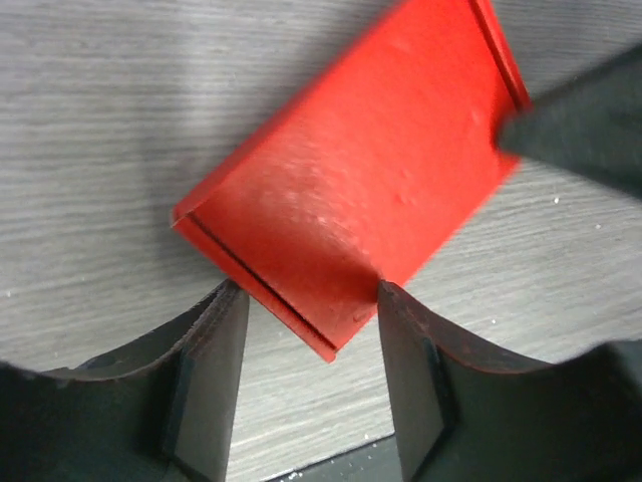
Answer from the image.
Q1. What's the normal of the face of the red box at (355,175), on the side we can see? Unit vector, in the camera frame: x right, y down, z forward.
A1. (0.37, 0.25, -0.89)

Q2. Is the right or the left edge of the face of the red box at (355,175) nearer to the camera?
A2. Left.

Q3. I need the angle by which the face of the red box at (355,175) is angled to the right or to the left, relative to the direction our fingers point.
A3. 25 deg right.

